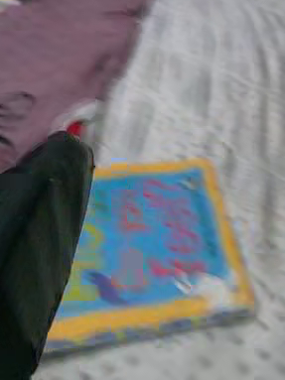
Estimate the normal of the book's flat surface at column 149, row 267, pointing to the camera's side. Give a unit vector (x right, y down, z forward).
x=-0.03, y=-0.63, z=-0.77

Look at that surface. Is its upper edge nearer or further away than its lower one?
further away

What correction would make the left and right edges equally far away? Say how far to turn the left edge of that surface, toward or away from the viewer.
turn it 1 degree toward the viewer

